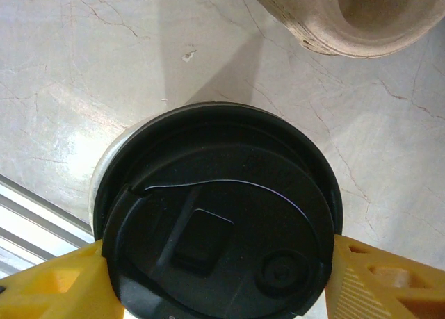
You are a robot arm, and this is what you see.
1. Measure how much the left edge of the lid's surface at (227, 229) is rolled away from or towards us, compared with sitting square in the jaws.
towards by 4°
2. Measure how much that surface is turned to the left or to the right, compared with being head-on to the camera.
right by 6°
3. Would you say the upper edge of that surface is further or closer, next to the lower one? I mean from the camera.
closer
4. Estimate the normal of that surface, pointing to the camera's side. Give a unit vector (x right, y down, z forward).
(0.07, 0.25, -0.96)
